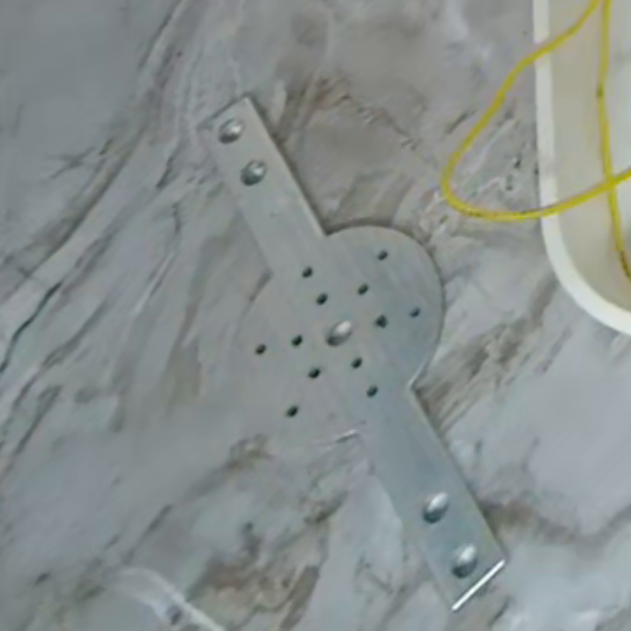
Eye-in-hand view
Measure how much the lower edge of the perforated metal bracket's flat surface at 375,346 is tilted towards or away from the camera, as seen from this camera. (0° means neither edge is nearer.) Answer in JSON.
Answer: {"direction": "towards", "degrees": 10}
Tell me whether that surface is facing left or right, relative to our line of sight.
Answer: left
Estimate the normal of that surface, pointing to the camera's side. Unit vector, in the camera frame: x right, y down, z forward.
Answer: [-0.39, -0.19, -0.90]
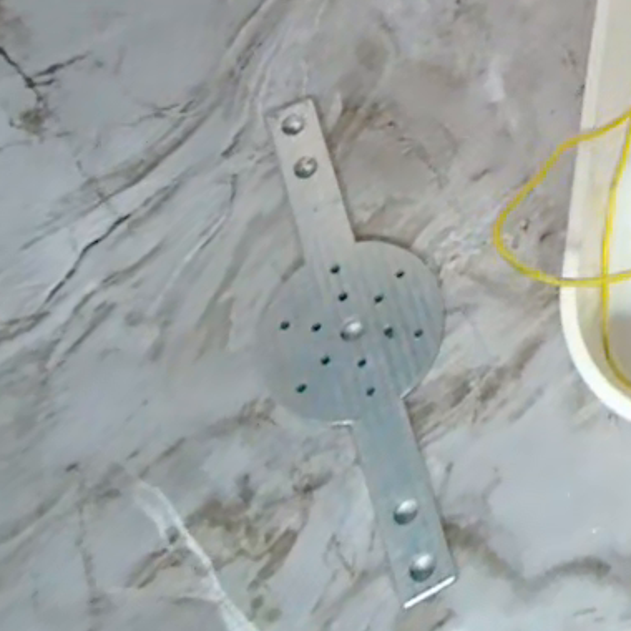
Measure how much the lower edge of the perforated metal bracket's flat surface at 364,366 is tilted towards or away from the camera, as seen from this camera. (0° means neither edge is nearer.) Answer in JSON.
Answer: {"direction": "towards", "degrees": 13}
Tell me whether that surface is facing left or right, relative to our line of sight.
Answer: left
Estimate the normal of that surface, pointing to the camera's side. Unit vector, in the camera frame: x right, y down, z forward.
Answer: [-0.22, -0.25, -0.94]
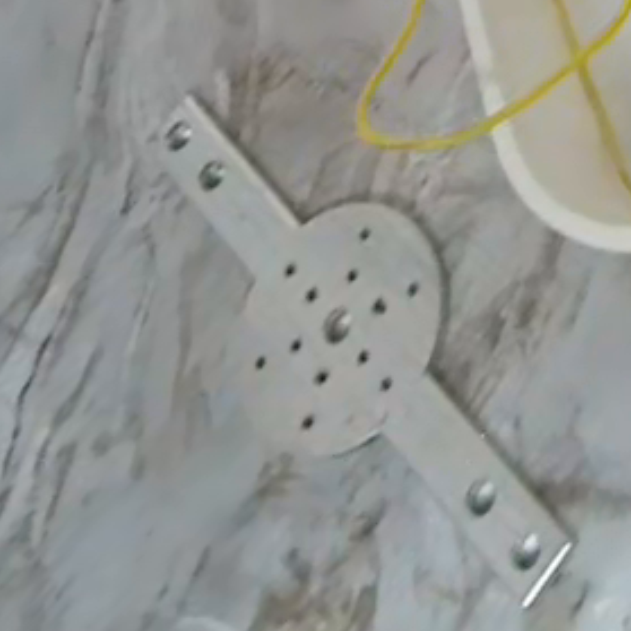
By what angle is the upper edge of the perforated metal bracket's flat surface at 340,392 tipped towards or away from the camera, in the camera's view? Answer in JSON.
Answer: {"direction": "away", "degrees": 9}
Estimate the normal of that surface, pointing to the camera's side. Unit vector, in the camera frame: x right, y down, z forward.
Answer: [-0.55, -0.16, -0.82]
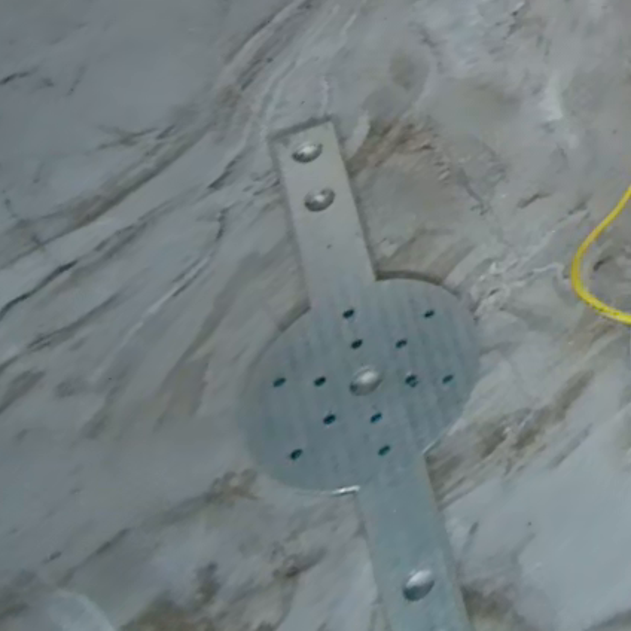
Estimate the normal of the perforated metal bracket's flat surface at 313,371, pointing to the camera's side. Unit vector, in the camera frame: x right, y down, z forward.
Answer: [-0.15, -0.25, -0.96]
